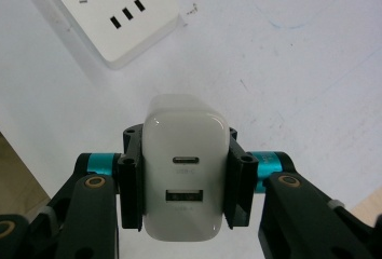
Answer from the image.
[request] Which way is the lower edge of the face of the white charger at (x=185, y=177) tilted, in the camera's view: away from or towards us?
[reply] away from us
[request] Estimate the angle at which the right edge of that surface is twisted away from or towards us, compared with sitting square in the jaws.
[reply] towards us by 1°
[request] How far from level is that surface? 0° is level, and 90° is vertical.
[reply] 15°
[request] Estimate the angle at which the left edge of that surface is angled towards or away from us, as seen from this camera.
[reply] towards us by 7°
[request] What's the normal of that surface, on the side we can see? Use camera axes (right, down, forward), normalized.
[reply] [0.14, 0.24, -0.96]
